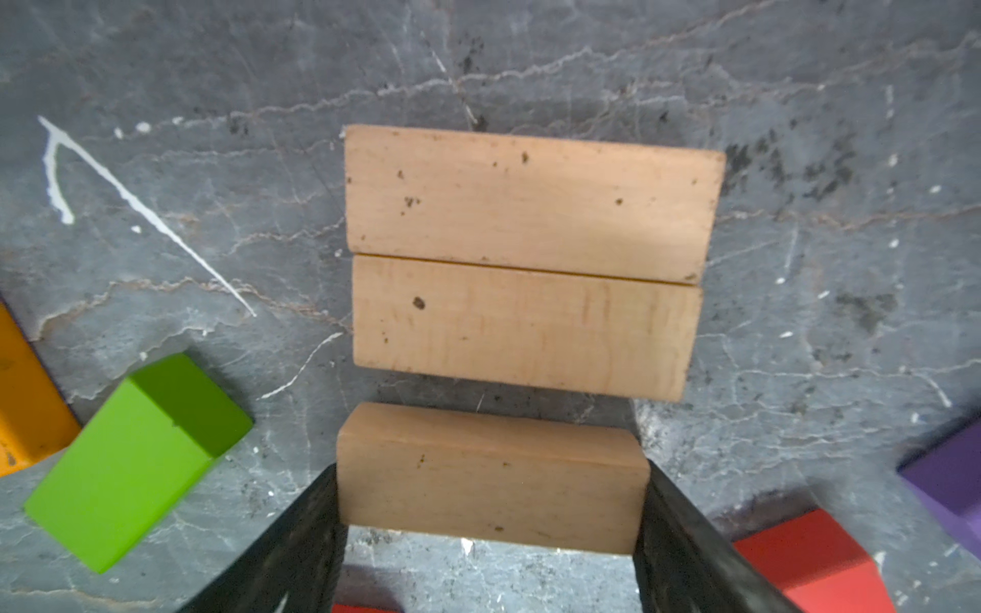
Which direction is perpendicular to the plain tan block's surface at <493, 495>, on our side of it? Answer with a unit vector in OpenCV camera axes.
(-0.06, 0.24, -0.97)
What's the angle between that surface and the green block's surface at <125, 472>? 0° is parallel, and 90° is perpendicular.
2°
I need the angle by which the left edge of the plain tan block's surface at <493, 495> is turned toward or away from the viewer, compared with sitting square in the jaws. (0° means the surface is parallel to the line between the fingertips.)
4° away
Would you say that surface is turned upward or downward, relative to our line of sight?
down
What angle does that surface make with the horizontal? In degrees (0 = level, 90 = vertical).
2°
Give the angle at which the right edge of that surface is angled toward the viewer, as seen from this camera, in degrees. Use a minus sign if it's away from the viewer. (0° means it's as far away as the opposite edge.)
4
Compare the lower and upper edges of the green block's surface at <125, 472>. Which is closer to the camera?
upper
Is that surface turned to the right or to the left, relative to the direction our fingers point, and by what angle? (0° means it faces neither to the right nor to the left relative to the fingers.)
6° left
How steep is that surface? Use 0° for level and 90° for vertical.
0°
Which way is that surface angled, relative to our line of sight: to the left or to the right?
left
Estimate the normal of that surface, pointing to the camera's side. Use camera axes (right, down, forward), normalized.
(-0.08, 0.27, -0.96)
